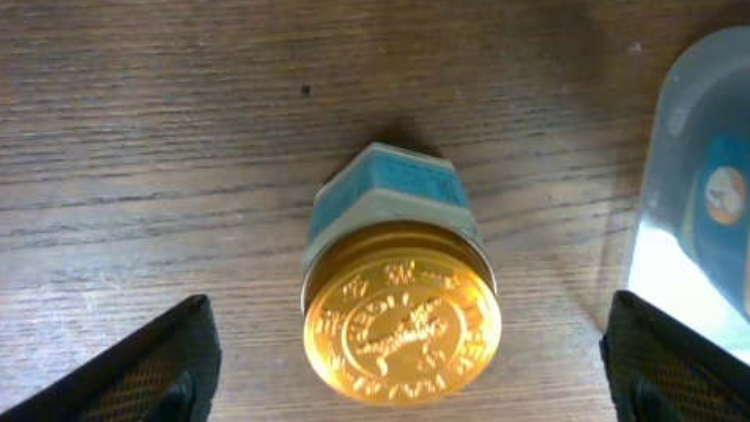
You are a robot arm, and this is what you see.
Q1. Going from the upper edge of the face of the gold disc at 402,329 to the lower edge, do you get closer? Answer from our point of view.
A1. nope

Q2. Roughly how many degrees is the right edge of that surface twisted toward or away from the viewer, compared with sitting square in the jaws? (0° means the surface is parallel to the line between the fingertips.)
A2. away by 5 degrees

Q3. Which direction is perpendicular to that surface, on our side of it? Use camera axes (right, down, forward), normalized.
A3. [0.02, 0.46, -0.89]

